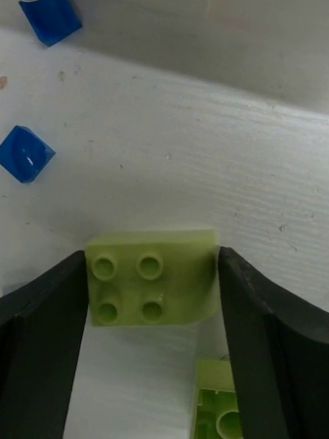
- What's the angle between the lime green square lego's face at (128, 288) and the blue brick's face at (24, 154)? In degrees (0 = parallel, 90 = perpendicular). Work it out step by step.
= Normal (right, down, forward): x=0.01, y=0.19, z=-0.98
Other normal: x=0.20, y=0.19, z=-0.96
Result: 11 degrees.
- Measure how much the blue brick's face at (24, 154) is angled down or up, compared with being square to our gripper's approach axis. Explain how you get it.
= Normal (right, down, forward): x=0.20, y=0.19, z=-0.96
Fingers: x=0.00, y=-0.79, z=0.62
Result: 40 degrees up.
